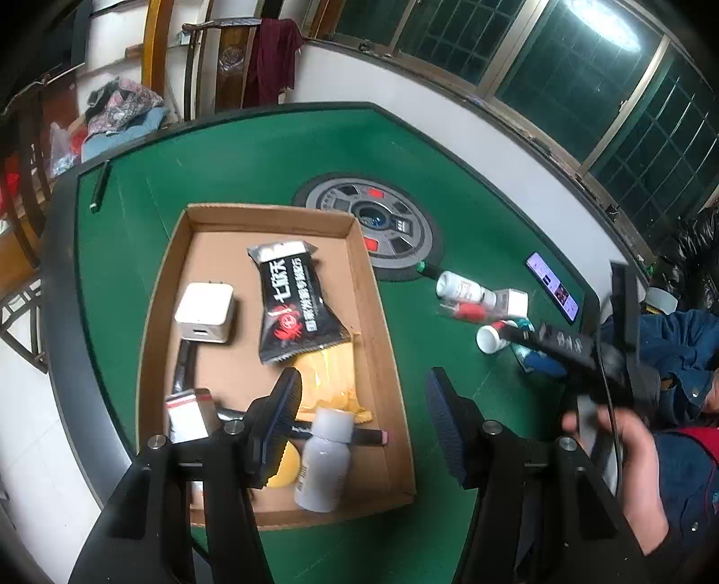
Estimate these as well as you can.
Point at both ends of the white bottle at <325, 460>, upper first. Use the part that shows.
<335, 409> and <315, 511>

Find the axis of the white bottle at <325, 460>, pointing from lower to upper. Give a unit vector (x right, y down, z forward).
x=0.19, y=-0.89, z=0.41

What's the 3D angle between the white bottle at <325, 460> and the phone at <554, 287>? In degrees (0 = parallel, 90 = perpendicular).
46°

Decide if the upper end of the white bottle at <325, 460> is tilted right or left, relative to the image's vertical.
Right

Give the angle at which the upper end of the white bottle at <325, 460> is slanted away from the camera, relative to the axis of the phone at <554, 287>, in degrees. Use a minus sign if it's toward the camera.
-6

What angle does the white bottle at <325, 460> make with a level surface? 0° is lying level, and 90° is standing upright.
13°

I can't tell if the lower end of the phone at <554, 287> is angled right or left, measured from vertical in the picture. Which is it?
Right

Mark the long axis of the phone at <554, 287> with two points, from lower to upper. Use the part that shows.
<577, 319> and <530, 257>

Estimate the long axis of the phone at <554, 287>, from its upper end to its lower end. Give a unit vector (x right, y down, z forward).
x=0.57, y=0.75, z=-0.32

